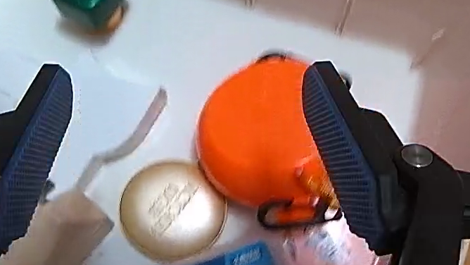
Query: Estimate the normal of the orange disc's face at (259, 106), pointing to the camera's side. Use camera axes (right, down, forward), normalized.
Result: (-0.17, -0.39, -0.90)
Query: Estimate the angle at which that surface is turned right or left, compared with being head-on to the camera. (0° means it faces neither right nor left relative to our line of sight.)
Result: left by 8 degrees
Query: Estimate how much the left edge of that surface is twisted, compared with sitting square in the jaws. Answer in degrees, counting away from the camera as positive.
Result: 15
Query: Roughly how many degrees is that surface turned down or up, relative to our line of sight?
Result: up by 27 degrees
